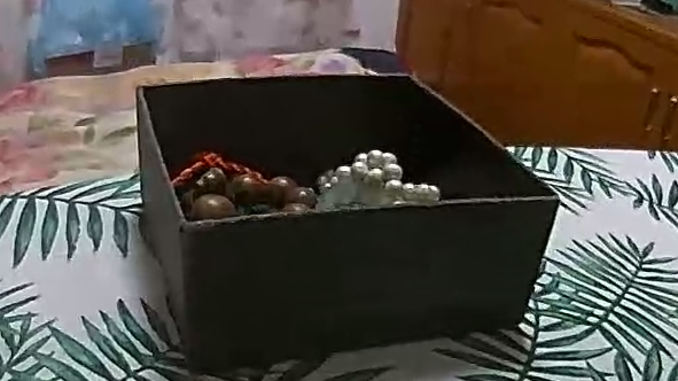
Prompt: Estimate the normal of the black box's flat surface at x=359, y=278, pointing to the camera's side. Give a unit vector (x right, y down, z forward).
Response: x=0.33, y=0.47, z=-0.82

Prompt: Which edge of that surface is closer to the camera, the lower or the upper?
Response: Upper.

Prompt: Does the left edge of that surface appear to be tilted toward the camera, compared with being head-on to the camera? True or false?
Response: True.

